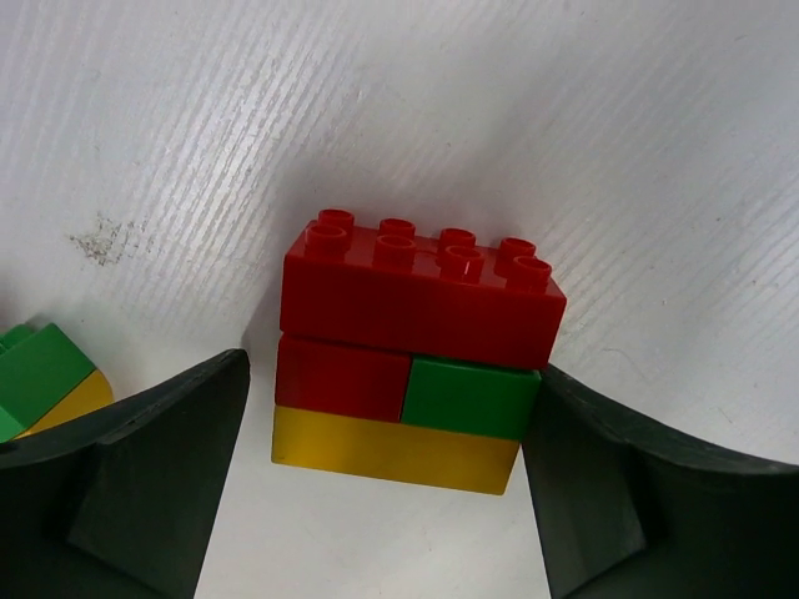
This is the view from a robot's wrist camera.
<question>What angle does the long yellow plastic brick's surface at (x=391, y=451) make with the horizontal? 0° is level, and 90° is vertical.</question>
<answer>1 degree</answer>
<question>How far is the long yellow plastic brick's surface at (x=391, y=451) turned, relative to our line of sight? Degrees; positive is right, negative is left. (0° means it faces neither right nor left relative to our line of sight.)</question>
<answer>-1</answer>
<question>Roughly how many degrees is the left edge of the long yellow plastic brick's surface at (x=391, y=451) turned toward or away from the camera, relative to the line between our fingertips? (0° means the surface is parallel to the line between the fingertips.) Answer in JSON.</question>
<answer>{"direction": "none", "degrees": 0}</answer>
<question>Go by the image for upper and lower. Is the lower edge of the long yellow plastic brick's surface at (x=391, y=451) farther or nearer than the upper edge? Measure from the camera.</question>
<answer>farther</answer>
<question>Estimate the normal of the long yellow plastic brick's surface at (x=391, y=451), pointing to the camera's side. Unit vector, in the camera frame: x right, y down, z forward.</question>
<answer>[0.00, 0.41, -0.91]</answer>
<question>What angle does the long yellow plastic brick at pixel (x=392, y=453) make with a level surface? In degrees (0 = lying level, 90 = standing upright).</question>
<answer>1 degree</answer>
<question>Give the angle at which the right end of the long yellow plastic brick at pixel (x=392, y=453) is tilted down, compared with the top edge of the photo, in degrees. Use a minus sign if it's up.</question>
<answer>8</answer>
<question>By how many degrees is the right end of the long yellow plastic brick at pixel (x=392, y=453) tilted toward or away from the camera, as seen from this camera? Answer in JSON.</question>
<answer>{"direction": "away", "degrees": 6}</answer>
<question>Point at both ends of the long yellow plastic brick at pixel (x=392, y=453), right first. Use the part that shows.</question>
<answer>(x=516, y=471) and (x=270, y=434)</answer>
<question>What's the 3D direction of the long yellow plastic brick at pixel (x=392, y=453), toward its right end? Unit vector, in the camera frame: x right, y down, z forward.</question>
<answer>[0.98, 0.17, 0.07]</answer>
